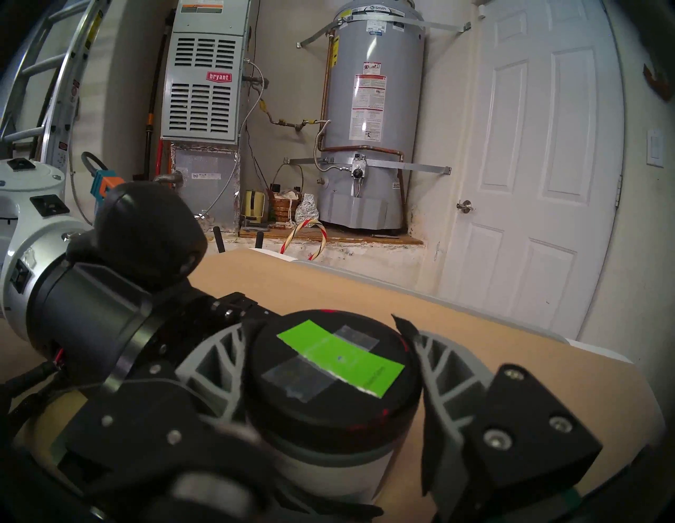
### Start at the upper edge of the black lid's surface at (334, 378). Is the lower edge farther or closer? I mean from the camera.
closer

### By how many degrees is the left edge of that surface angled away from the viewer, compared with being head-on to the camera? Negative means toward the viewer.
-4

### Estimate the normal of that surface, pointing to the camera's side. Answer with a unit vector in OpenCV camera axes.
[0.06, -0.89, -0.46]

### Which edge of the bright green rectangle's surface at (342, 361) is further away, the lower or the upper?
the upper edge

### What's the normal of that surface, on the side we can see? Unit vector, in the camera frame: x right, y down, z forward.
[0.06, -0.90, -0.44]

